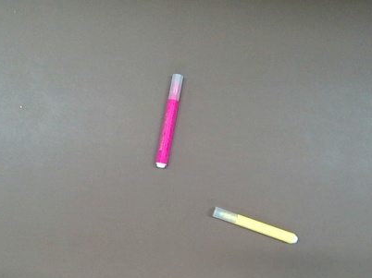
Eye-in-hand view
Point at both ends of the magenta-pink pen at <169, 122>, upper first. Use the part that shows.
<178, 74> and <161, 168>

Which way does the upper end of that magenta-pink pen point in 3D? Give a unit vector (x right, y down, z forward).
[0.18, -0.98, 0.09]

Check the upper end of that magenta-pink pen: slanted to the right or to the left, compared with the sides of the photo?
right

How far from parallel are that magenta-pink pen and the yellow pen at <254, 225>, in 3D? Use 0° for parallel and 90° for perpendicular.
81 deg

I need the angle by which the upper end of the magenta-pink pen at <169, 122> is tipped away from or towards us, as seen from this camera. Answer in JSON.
{"direction": "away", "degrees": 7}

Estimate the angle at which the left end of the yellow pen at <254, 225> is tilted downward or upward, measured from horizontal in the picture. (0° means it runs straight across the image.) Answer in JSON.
{"direction": "up", "degrees": 19}

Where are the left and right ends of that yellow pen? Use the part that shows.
<213, 211> and <297, 240>

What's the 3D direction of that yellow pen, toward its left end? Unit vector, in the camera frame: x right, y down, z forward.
[-0.94, -0.33, -0.01]

